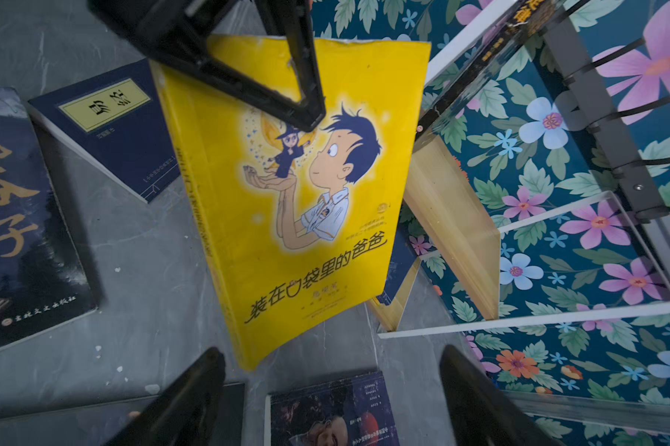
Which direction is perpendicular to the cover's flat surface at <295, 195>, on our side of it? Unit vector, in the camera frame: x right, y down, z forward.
[0.54, 0.49, -0.69]
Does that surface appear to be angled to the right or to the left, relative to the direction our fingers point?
Right
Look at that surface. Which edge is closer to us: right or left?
Left
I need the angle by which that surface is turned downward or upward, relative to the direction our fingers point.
Down by 7°
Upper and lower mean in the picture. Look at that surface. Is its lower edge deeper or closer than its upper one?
Deeper
